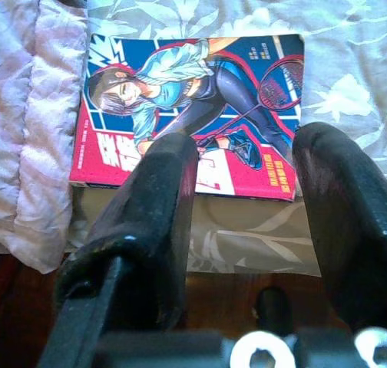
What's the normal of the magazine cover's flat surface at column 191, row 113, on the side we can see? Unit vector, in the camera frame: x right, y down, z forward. x=-0.26, y=-0.13, z=-0.96
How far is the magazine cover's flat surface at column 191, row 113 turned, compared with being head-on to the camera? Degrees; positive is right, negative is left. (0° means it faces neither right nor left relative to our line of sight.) -16
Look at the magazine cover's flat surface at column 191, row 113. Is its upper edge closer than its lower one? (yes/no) No
